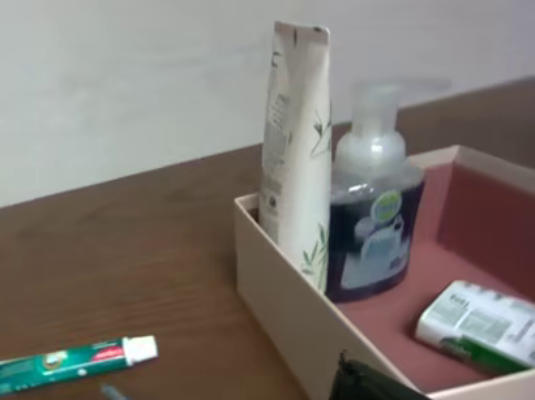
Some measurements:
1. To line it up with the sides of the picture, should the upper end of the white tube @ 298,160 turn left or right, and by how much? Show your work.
Ends: upper 296,19; lower 299,290
Result: Turn it 1 deg right.
